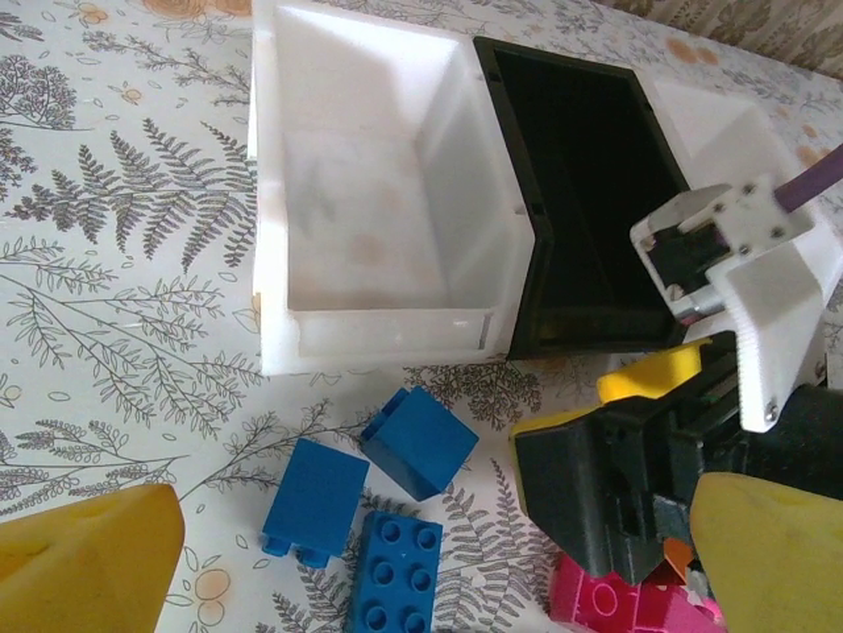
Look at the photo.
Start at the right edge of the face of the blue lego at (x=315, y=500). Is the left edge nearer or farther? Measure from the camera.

Nearer

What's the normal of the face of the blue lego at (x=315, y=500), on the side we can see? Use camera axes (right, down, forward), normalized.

[0.32, -0.44, -0.84]

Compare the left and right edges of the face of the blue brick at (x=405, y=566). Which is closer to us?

The left edge

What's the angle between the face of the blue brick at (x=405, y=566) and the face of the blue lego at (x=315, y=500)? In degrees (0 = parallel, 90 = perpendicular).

1 degree

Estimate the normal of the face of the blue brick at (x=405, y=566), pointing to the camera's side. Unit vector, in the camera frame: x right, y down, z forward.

[0.32, -0.46, -0.83]

